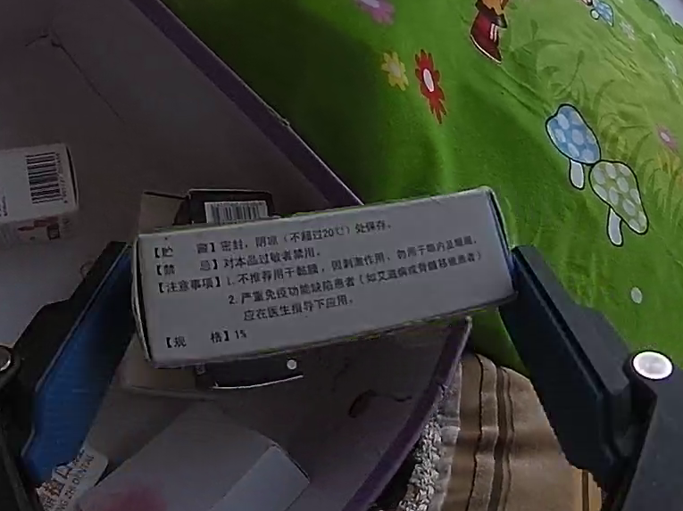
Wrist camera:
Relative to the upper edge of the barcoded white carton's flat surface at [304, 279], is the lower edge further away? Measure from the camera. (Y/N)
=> N
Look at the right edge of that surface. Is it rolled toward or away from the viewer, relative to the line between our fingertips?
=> away from the viewer
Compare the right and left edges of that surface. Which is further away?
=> the right edge
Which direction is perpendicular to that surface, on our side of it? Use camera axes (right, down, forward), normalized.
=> [0.26, -0.19, -0.95]
